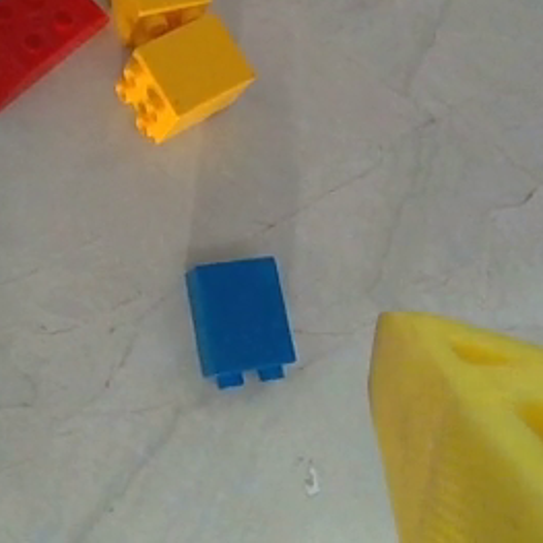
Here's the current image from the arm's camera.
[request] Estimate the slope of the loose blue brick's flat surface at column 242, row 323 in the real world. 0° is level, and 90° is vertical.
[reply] 2 degrees
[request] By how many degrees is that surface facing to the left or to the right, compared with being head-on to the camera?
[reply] 18 degrees to the right
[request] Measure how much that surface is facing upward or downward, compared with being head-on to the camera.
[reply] 6 degrees upward
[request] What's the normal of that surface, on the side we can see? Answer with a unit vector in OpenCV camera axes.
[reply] (0.34, -0.16, -0.93)
